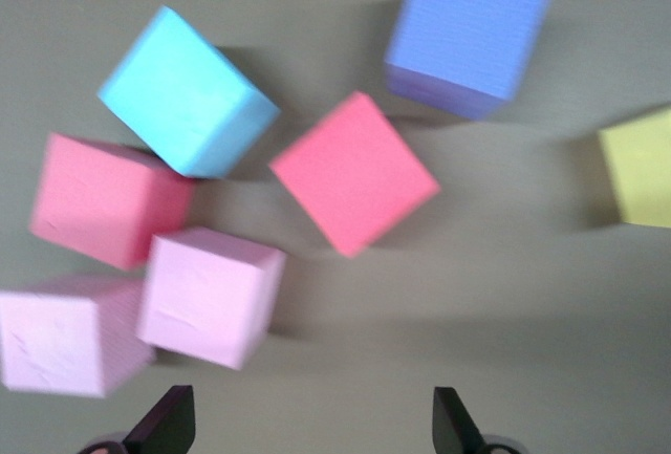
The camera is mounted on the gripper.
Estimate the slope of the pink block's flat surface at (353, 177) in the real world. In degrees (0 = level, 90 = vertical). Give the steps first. Normal (right, down, forward): [-0.11, 0.09, -0.99]
Up: [-0.10, 0.09, -0.99]
Result: 1°
